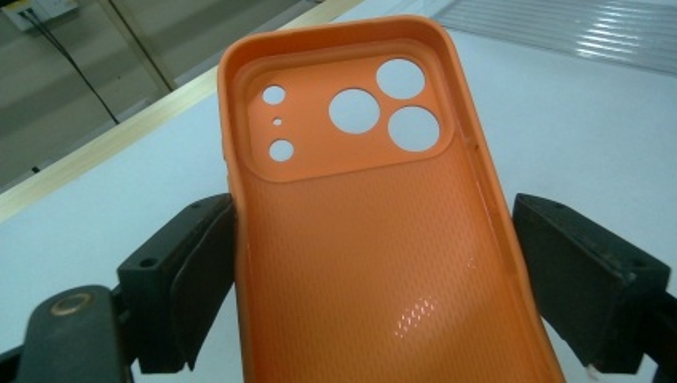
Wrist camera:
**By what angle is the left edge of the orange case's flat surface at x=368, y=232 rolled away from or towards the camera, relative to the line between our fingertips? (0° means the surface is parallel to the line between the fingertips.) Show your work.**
Normal (right, down, forward): [-0.01, -0.30, -0.96]
Line between the fingertips: [1.00, 0.01, 0.00]
Result: 0 degrees

